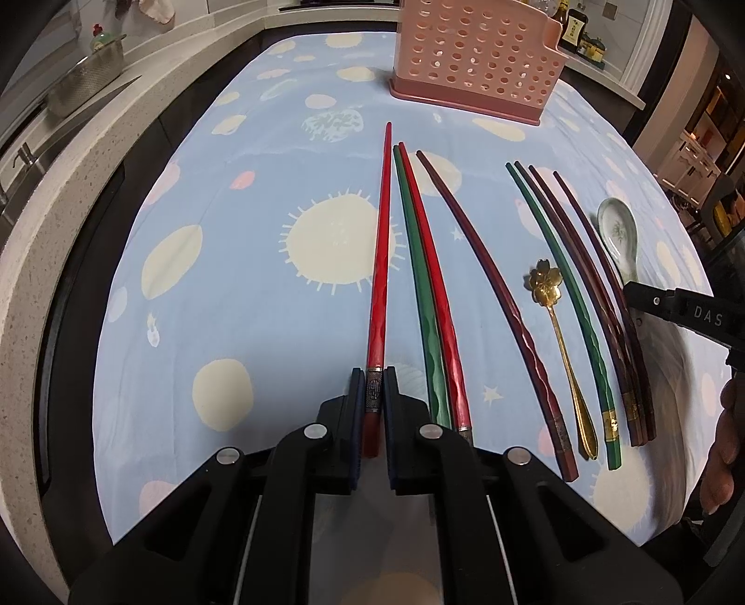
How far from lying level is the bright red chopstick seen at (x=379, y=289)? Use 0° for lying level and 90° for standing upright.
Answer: 0 degrees
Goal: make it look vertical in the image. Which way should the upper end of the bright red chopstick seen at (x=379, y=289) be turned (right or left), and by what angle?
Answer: turn it 3 degrees left
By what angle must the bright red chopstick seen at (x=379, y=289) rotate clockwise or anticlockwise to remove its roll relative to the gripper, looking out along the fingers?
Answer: turn it 5 degrees anticlockwise
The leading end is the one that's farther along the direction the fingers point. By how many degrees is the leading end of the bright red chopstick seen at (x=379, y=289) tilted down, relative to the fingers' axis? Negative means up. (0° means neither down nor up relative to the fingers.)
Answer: -50
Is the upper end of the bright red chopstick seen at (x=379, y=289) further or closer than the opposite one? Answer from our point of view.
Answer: further
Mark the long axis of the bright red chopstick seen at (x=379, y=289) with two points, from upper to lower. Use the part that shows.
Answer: (x=388, y=122) and (x=369, y=457)
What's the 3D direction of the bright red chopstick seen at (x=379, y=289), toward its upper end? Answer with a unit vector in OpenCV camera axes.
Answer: (0.06, -0.90, 0.42)
